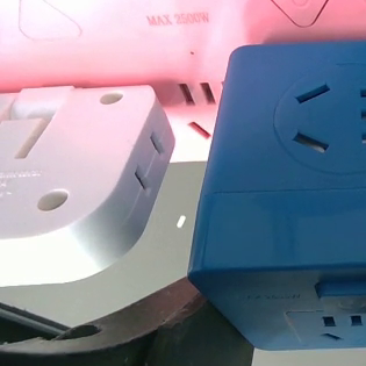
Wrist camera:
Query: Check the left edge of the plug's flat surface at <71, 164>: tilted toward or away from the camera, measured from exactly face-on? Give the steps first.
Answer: Normal (right, down, forward): [-0.30, -0.68, -0.67]
Result: Away from the camera.
